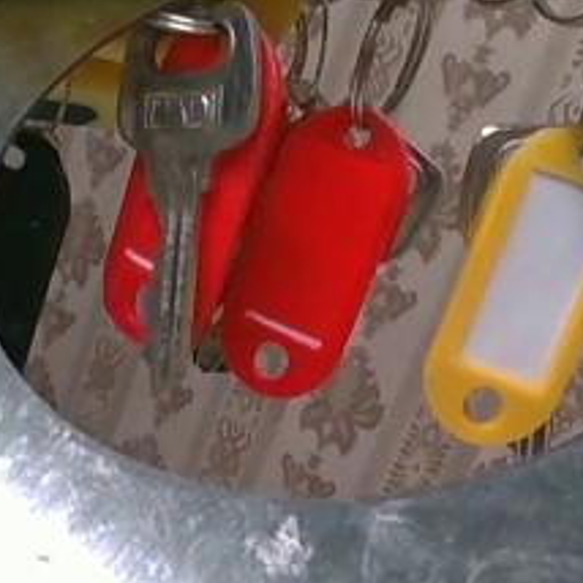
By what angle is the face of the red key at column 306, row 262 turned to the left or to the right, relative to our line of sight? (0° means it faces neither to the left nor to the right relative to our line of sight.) 5 degrees to the left
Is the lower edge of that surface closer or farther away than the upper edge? farther away
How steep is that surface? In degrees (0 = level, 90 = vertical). 86 degrees
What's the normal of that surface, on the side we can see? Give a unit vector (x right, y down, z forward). (-0.10, 0.22, -0.97)
